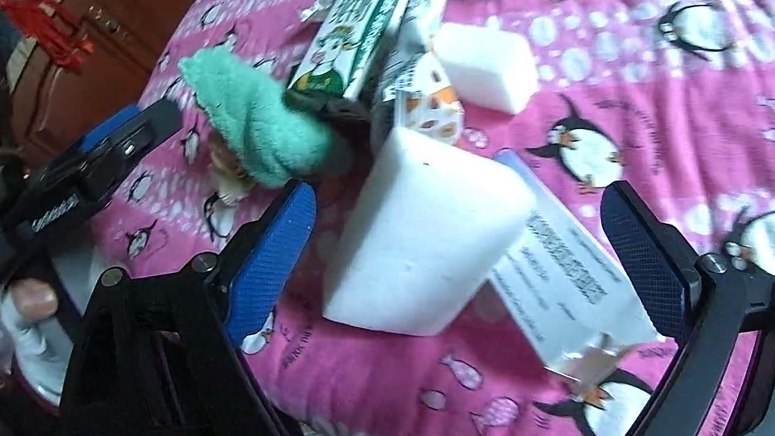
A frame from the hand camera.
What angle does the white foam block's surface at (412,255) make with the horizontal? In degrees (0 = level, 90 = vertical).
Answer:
60°
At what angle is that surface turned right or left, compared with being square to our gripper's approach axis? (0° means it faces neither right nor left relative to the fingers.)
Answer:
13° right
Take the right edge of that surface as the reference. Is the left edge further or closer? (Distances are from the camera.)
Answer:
closer
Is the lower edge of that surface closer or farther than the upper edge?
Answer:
farther
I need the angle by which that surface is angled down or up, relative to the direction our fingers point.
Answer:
2° down
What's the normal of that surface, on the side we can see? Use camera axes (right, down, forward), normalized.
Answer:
[0.07, 0.60, -0.79]
